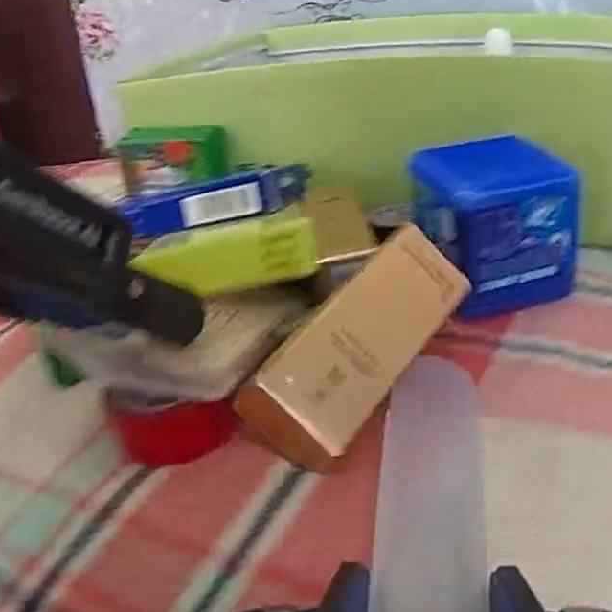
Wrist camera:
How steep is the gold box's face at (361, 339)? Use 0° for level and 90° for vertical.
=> 48 degrees
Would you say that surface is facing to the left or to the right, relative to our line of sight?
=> to the right
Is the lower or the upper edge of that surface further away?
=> the upper edge
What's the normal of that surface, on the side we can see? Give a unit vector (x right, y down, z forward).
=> [0.32, -0.35, -0.88]
